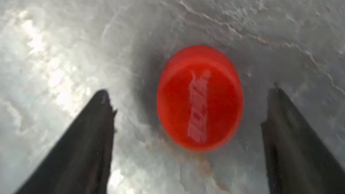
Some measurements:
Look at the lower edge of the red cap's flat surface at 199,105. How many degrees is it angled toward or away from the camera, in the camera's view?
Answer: away by 19°
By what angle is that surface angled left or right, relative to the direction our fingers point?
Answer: left by 2°
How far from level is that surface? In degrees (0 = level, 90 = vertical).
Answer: 3°
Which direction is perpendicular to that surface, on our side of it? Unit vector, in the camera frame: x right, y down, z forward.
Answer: x=-0.08, y=0.30, z=-0.95
